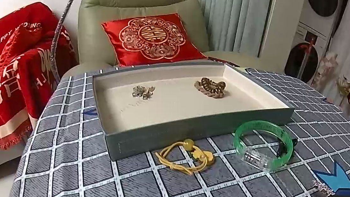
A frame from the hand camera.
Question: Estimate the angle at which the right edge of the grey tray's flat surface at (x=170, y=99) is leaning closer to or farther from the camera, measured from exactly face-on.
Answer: 7 degrees farther

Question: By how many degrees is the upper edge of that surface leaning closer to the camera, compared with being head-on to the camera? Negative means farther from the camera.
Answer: -64

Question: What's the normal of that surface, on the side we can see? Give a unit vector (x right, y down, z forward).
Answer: x=0.07, y=-0.90, z=-0.44

